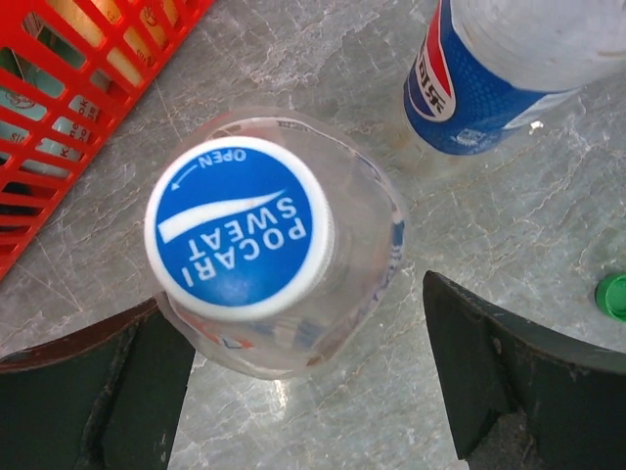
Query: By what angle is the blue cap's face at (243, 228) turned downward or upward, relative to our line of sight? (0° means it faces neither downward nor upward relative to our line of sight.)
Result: up by 11°
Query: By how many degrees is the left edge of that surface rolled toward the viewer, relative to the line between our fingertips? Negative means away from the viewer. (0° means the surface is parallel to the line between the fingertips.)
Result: -7
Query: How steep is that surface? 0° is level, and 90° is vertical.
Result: 8°
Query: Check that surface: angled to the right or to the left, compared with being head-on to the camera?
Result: left
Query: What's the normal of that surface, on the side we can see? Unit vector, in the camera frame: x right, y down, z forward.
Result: [-0.13, -0.16, -0.98]
